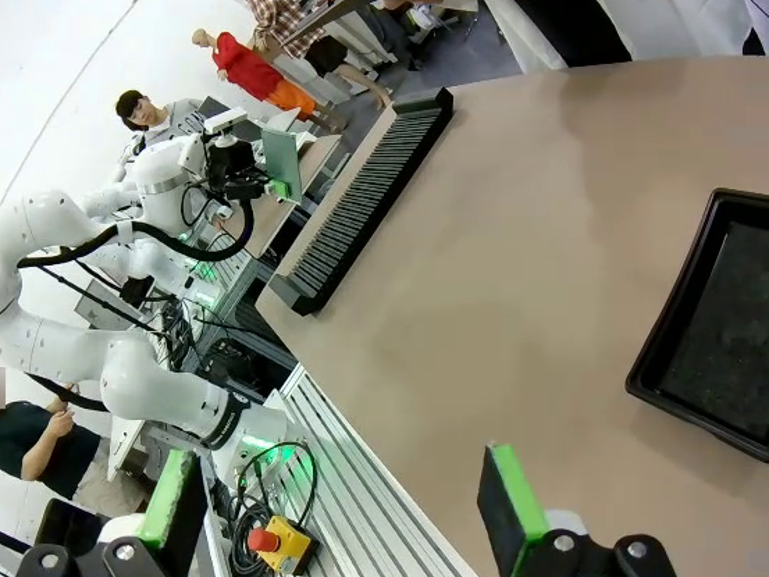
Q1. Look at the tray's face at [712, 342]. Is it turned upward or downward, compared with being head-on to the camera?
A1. Upward.

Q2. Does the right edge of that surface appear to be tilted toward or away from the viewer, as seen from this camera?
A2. Toward the viewer.

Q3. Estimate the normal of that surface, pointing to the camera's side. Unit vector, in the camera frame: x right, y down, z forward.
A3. (-0.73, -0.52, -0.44)

